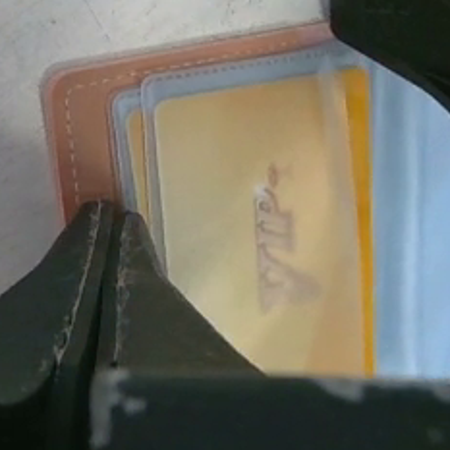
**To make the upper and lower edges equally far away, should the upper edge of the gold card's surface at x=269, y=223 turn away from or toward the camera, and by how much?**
turn it away from the camera by 19 degrees

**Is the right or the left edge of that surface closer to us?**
left

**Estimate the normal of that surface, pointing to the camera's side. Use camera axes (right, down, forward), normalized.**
[0.51, 0.28, -0.81]

